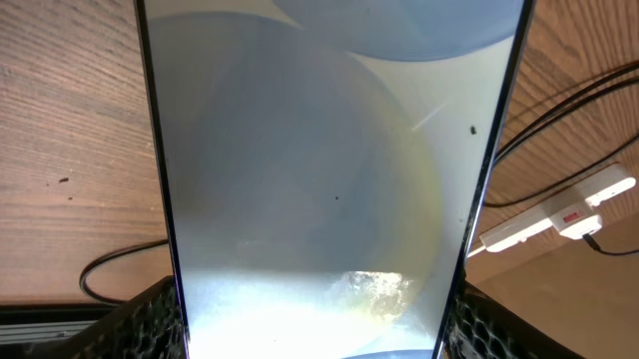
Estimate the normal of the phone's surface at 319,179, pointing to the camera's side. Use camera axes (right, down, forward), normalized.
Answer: (-0.02, 0.37, -0.93)
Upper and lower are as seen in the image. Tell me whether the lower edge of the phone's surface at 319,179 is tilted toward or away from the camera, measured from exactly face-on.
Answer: Away.
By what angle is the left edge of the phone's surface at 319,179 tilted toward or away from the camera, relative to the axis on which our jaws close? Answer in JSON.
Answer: {"direction": "away", "degrees": 1}
